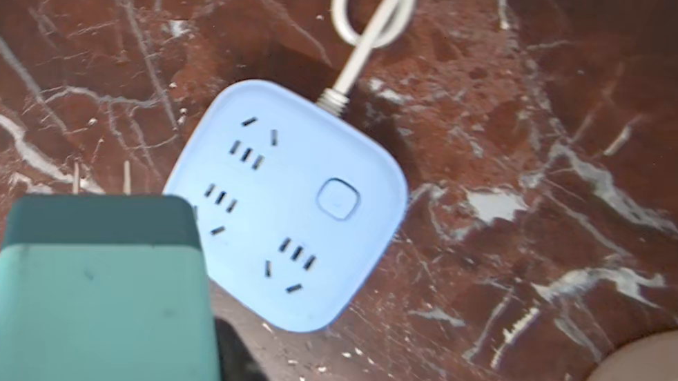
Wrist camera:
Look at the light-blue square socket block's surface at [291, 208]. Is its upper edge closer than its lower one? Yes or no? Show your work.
Normal (right, down, forward): (0.05, 0.16, -0.99)
Result: yes
